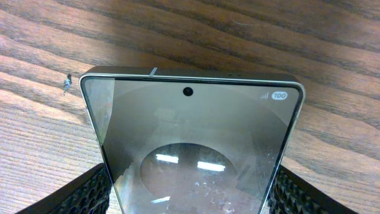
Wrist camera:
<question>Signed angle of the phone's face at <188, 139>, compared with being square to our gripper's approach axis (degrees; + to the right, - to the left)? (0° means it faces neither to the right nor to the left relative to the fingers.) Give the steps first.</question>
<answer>Normal (right, down, forward): [-0.09, 0.45, -0.89]
Fingers: [0.01, -0.44, 0.90]
Result: -4</answer>
